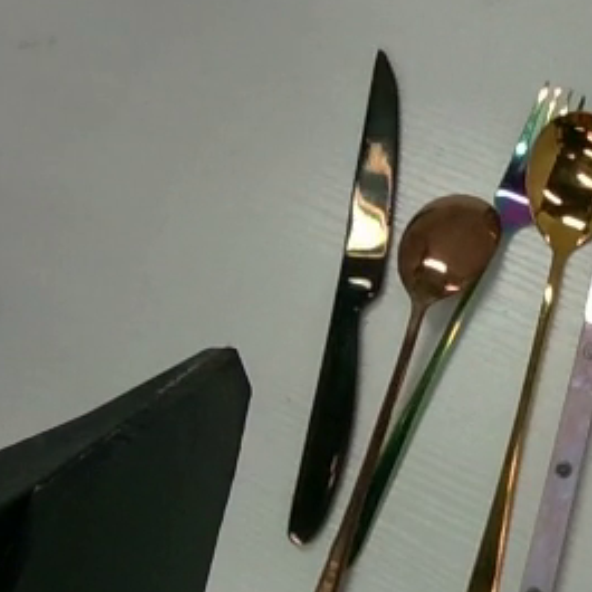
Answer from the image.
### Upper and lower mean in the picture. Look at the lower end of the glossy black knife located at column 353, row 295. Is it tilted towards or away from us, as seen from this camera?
towards us

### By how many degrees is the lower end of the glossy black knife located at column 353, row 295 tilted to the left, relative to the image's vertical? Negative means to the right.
10

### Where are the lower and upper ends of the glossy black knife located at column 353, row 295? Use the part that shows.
column 310, row 545 and column 396, row 55

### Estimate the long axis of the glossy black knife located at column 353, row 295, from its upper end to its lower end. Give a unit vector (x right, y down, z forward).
(-0.18, 0.95, -0.24)

